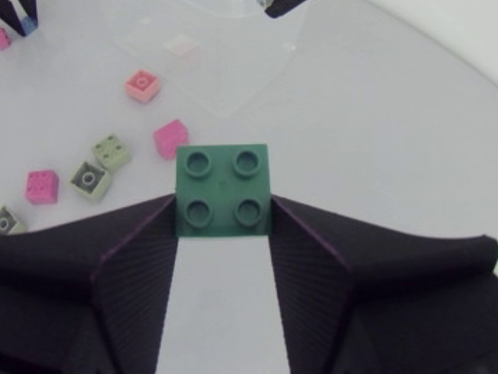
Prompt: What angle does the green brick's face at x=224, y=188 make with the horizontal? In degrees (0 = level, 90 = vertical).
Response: 19°

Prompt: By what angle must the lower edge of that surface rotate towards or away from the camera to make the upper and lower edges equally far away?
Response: Turn it away from the camera by 7°

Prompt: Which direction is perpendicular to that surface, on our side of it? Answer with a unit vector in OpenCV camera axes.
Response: (0.06, -0.13, -0.99)

